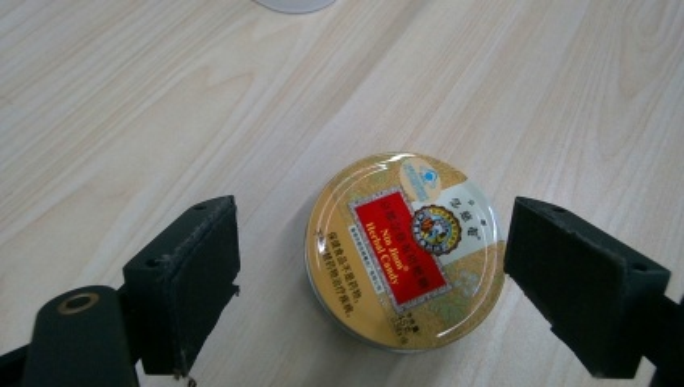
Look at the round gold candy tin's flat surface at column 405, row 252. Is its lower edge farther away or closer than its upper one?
Closer.

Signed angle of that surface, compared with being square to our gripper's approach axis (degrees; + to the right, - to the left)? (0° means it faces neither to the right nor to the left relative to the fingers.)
2

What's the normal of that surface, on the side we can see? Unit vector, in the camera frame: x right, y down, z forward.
(0.03, -0.38, -0.92)

